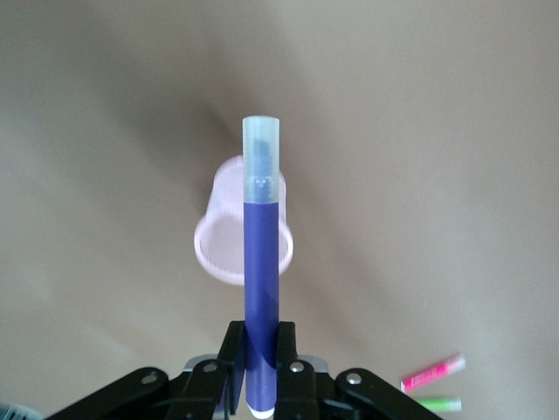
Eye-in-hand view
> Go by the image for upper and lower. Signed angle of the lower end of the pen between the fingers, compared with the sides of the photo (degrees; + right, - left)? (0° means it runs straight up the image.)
0
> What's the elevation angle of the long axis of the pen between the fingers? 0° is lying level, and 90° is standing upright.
30 deg
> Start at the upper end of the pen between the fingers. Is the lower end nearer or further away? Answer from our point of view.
further away
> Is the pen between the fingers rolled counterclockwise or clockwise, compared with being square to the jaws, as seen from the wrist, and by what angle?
clockwise by 2 deg
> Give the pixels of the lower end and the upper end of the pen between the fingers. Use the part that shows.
column 260, row 418 and column 261, row 116
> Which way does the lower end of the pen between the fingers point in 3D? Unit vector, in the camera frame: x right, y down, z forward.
(-0.01, 0.99, 0.10)
